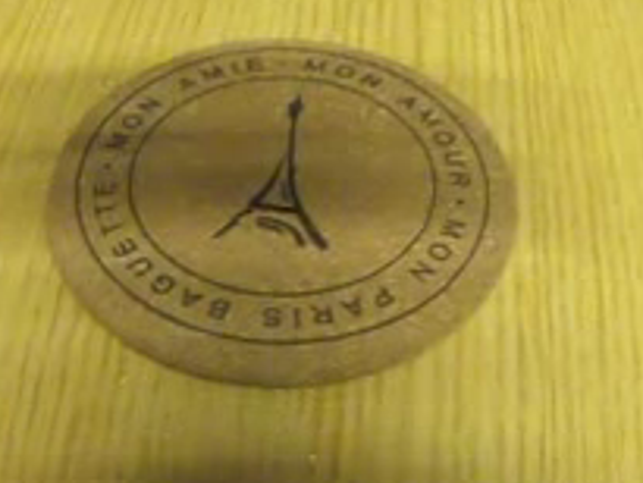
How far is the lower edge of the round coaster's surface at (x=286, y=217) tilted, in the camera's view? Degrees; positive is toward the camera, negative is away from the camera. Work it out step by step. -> Normal (right, down, forward): x=0.05, y=-0.58, z=-0.81
Result: 37
